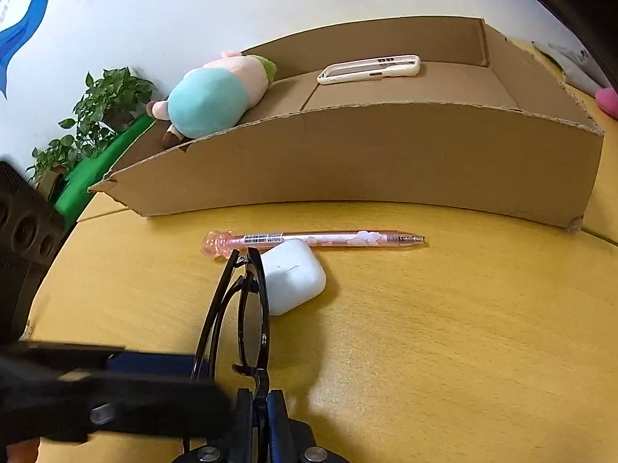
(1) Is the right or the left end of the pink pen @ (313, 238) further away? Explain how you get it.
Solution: Ends: left (201, 244); right (425, 241)
Axis, right to left (right, down, forward): [-0.96, 0.04, 0.27]
Result: Left.
